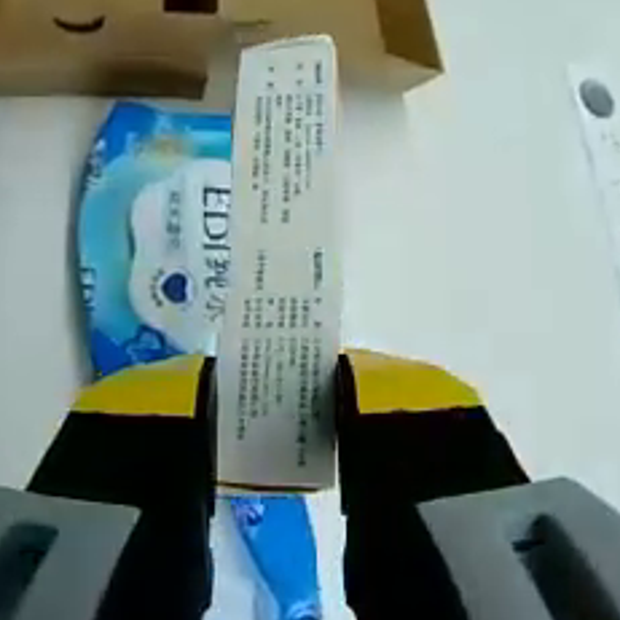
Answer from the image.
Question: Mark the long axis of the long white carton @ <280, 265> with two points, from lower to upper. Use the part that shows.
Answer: <276, 492> and <284, 34>

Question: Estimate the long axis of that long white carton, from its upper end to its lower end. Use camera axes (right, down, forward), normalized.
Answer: (0.00, 0.99, -0.16)

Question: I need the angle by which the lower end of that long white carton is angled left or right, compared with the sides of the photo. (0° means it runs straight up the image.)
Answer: 1 degree left.

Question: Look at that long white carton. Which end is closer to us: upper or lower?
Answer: Lower.

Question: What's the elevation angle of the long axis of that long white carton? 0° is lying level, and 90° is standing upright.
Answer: 1 degree.

